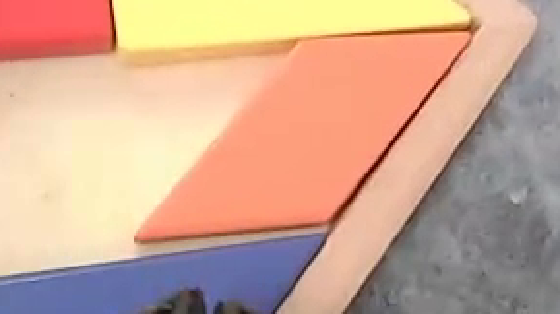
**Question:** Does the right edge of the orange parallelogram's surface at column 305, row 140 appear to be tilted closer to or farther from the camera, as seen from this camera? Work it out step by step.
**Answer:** Normal (right, down, forward): [0.20, -0.19, -0.96]
Result: Farther from the camera.

